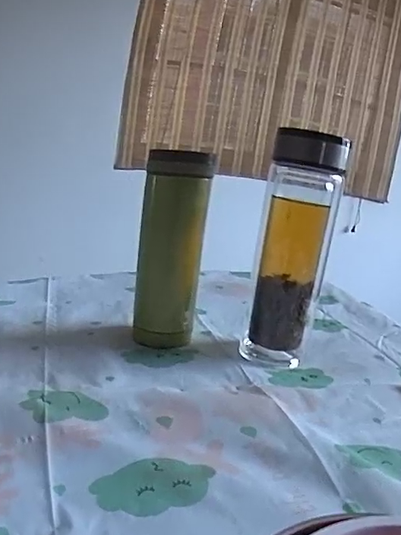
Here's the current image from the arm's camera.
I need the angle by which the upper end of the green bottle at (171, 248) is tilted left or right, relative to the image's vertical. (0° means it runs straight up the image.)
7° right
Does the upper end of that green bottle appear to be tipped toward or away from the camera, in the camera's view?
toward
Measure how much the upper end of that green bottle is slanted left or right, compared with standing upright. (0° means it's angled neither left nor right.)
1° right
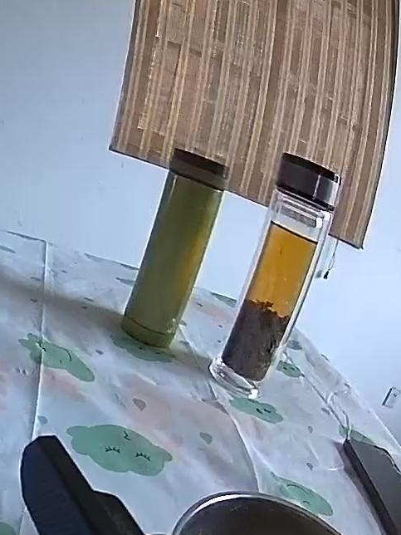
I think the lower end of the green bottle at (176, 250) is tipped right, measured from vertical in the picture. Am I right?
no
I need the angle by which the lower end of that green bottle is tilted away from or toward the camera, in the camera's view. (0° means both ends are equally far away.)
8° away
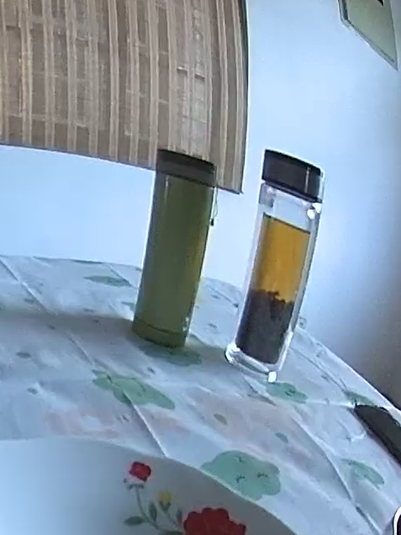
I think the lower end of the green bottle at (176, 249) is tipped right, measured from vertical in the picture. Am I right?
no
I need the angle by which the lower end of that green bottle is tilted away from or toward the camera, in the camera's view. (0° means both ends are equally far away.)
7° away
